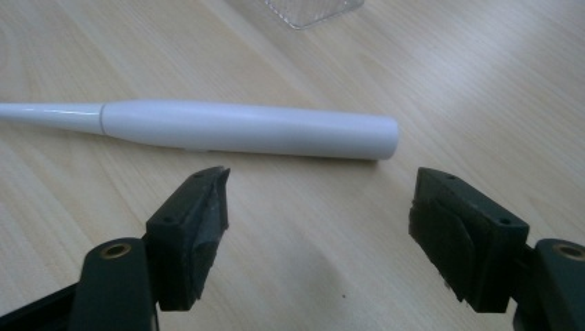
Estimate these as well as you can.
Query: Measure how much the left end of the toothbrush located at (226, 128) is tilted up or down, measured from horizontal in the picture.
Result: 4 deg up
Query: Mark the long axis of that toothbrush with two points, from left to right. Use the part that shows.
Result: (0, 111) and (397, 141)
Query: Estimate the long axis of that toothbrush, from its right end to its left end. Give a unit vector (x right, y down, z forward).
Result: x=-0.99, y=-0.06, z=-0.15
